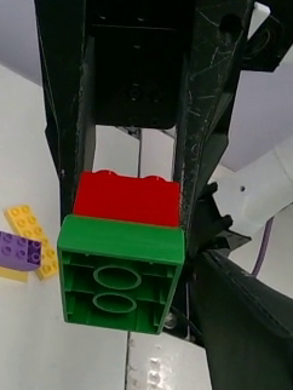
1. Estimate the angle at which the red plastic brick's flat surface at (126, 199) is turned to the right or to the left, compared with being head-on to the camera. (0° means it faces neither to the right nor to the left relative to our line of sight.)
6 degrees right
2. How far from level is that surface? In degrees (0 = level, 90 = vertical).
29 degrees
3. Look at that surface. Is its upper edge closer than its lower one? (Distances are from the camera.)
no
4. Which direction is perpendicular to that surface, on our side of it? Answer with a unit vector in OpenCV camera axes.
(0.10, -0.71, -0.70)
